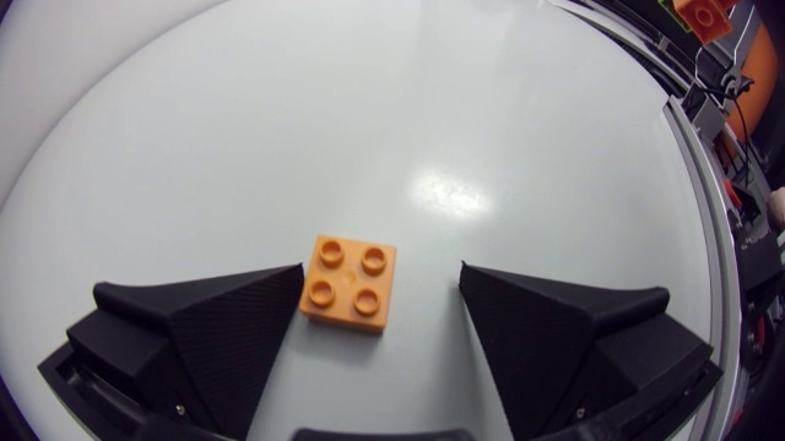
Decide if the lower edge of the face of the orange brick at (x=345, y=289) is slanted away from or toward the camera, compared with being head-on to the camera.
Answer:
toward
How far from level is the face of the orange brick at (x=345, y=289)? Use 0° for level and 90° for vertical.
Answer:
3°
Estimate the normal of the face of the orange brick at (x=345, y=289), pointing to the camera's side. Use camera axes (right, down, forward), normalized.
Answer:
[0.08, -0.46, -0.89]
